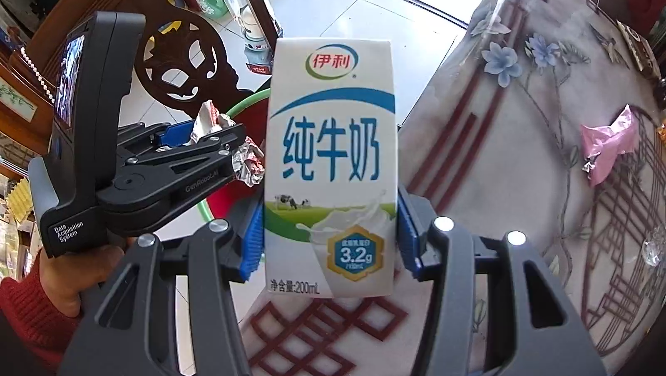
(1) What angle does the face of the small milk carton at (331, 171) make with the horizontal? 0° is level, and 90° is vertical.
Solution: 14°
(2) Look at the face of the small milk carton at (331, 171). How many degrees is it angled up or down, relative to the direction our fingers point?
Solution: 27° up
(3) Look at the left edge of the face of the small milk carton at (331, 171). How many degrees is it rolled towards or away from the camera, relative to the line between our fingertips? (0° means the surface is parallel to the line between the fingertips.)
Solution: 1° away
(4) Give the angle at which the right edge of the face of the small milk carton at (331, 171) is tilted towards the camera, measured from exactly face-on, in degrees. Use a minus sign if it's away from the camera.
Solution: 1
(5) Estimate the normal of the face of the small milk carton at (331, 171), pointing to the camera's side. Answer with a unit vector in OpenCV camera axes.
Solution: x=-0.01, y=0.09, z=-1.00
